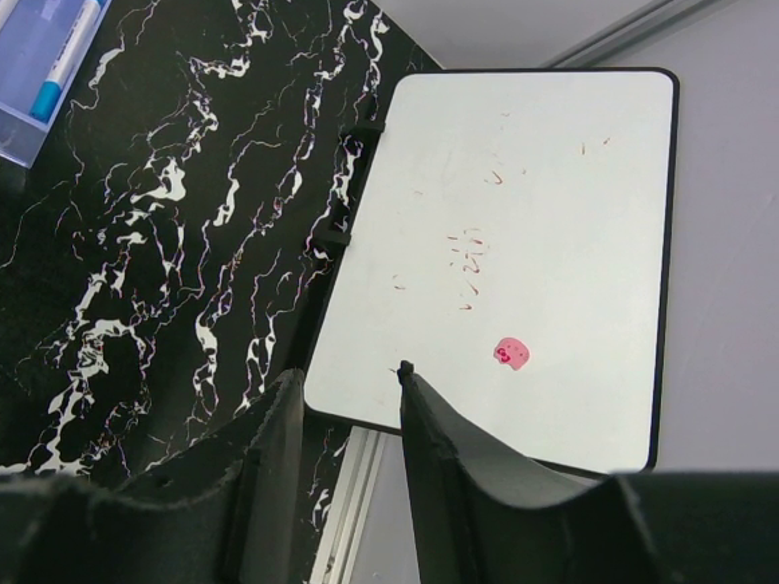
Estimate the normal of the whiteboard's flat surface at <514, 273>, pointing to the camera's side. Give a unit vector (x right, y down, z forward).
x=-0.21, y=-0.43, z=-0.87
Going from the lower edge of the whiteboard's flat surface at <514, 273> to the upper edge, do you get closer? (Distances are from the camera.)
Nope.
